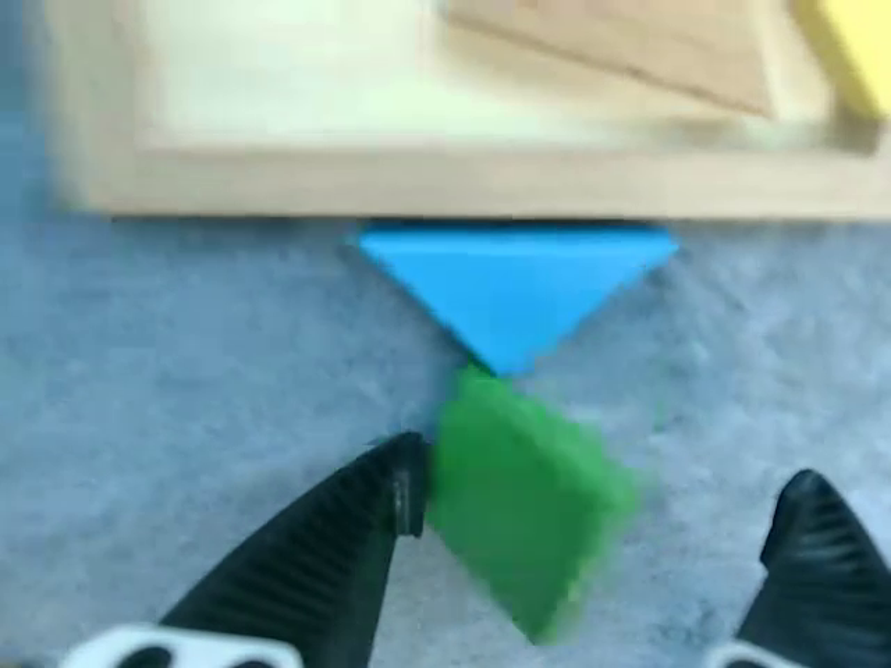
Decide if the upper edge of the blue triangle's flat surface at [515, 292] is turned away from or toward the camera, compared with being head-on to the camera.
Toward the camera
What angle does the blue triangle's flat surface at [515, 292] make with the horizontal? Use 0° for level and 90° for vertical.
2°
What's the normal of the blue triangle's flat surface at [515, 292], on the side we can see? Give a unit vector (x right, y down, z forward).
x=0.06, y=0.53, z=-0.85
